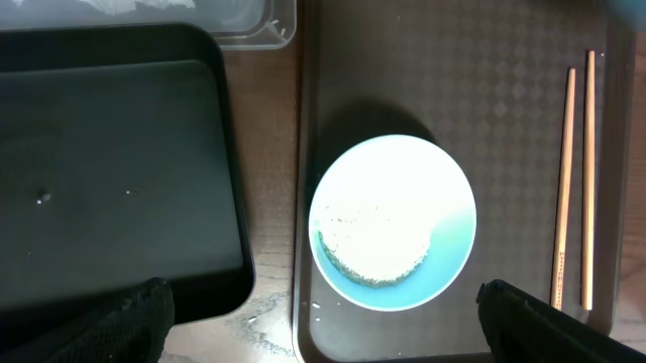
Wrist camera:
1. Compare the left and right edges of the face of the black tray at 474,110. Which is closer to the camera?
Left
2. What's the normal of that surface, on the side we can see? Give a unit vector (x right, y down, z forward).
x=0.18, y=0.04, z=-0.98
